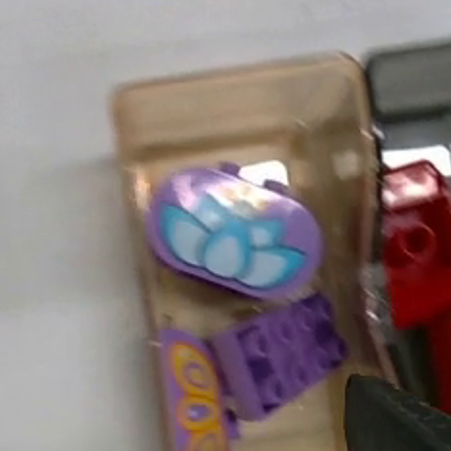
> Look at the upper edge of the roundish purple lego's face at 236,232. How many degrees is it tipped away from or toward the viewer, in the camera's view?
away by 8 degrees
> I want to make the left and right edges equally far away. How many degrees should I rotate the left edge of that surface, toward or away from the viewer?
turn it away from the viewer by 7 degrees
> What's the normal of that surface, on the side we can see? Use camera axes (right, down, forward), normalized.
x=0.11, y=-0.14, z=-0.98
